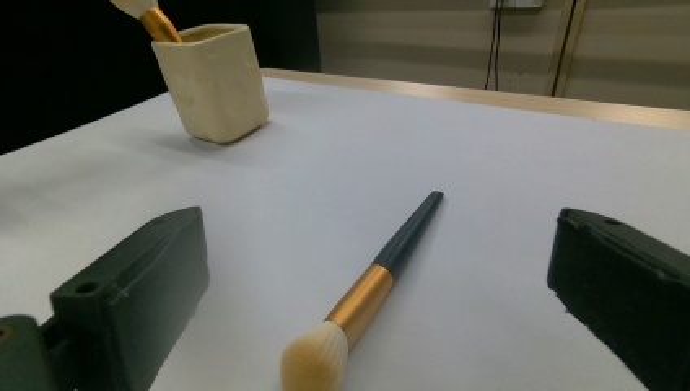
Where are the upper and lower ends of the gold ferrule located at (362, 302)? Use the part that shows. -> (385, 269) and (337, 336)
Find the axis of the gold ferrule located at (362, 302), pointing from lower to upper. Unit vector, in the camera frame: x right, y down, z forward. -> [0.53, -0.49, 0.69]
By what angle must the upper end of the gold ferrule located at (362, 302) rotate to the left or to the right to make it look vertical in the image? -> Turn it to the left by 36°.
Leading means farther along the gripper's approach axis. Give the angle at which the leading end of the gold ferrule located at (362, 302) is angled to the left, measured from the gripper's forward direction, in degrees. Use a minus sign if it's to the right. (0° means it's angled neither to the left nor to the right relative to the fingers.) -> -34
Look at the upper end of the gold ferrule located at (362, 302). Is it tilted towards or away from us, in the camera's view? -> Away from us.
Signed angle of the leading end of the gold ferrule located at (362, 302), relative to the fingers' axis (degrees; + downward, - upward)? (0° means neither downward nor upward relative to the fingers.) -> -18
